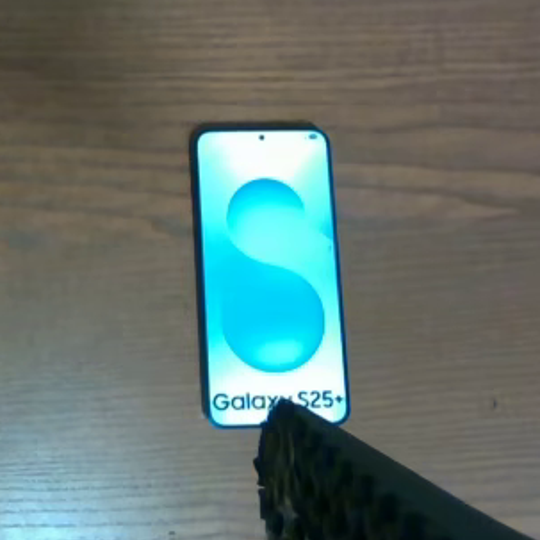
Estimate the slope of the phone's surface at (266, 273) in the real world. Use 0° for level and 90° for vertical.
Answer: 1 degree
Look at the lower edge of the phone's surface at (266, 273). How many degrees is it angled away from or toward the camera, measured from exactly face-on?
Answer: 2 degrees toward the camera
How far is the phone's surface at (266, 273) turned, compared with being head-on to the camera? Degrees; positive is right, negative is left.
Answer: 24
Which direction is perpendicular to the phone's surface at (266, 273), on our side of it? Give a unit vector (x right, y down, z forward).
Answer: x=0.42, y=-0.04, z=-0.91
